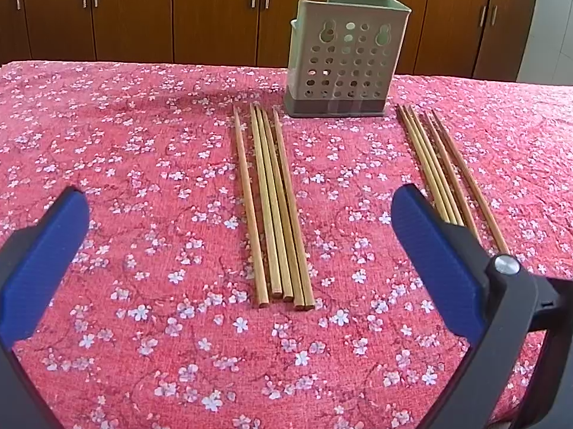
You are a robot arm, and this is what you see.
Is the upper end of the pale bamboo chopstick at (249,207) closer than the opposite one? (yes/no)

No

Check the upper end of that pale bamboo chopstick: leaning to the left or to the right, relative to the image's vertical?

Left

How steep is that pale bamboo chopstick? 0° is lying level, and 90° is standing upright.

0 degrees

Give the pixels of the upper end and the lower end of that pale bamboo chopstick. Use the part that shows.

(234,107) and (264,306)

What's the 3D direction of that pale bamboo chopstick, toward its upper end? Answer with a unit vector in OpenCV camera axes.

x=-0.18, y=-0.72, z=0.67

